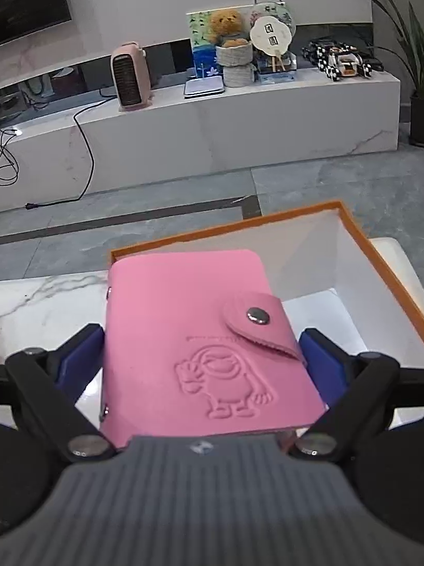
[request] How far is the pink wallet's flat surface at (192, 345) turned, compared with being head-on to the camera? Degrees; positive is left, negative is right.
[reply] -5
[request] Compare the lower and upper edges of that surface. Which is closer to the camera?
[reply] The lower edge.
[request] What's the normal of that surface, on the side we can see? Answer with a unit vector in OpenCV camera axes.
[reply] x=0.10, y=-0.74, z=-0.66
